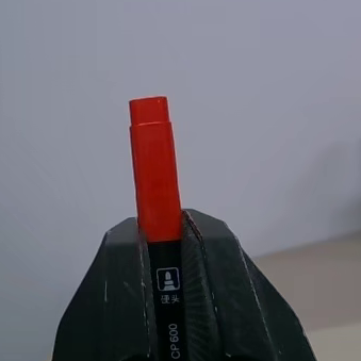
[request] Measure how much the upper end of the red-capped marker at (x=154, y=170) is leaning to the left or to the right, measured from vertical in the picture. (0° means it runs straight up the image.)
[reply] Left by 6°
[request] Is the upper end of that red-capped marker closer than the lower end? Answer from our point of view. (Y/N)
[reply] N
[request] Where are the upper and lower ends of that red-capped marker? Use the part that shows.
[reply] (x=147, y=97) and (x=161, y=242)
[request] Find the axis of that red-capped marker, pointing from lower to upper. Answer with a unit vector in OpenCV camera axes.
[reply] (-0.11, -0.96, 0.25)
